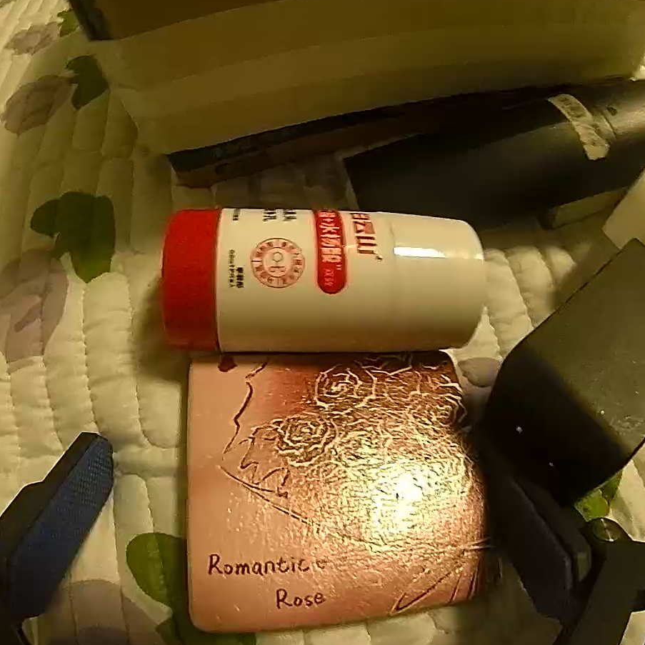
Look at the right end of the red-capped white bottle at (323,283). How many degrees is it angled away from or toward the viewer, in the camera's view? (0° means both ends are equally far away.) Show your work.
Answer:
Ends: right (484,279); left (161,290)
Axis, left to right (right, down, forward): [0.99, -0.04, 0.12]
Result: 8 deg away
